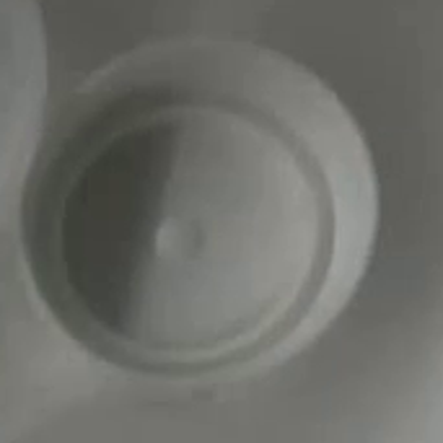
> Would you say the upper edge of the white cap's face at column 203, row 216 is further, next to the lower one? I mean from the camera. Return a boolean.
true
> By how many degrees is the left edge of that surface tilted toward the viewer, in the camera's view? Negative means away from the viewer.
13
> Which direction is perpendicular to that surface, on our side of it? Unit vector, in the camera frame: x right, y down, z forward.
(0.22, -0.26, -0.94)
